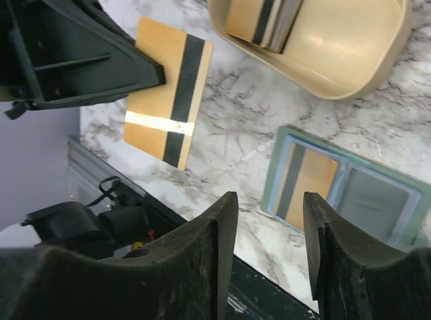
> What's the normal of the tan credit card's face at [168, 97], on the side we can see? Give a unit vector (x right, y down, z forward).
(-0.47, 0.24, -0.85)
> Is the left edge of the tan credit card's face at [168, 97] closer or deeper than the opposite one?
deeper
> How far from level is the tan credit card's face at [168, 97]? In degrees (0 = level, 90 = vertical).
19°
